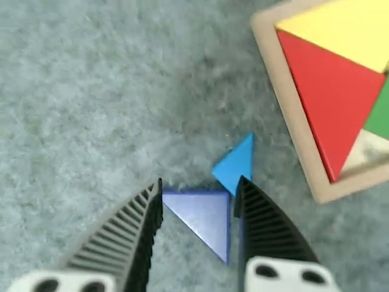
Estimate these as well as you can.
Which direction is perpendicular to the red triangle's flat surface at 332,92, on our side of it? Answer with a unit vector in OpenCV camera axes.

(-0.05, 0.22, -0.97)

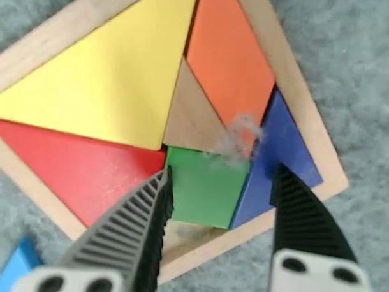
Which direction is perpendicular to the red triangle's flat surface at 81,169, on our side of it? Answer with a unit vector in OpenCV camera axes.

(-0.04, 0.49, -0.87)

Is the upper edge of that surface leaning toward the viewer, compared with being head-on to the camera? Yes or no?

yes

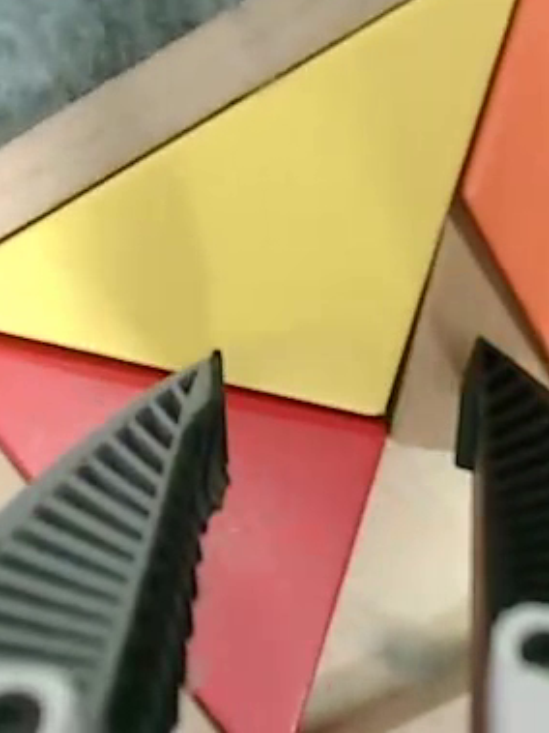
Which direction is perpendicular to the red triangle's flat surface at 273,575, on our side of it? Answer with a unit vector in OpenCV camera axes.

(0.00, 0.46, -0.89)

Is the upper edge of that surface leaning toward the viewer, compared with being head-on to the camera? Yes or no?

yes

